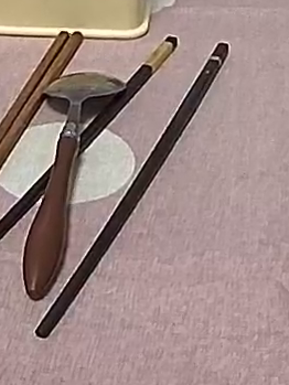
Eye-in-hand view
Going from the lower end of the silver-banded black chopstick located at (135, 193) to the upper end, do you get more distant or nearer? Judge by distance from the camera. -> more distant
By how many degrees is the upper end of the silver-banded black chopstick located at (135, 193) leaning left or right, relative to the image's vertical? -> 33° right
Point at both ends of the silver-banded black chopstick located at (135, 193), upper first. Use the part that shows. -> (226, 43) and (38, 336)
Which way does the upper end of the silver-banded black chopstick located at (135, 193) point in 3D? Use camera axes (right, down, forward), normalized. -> [0.37, -0.61, 0.70]
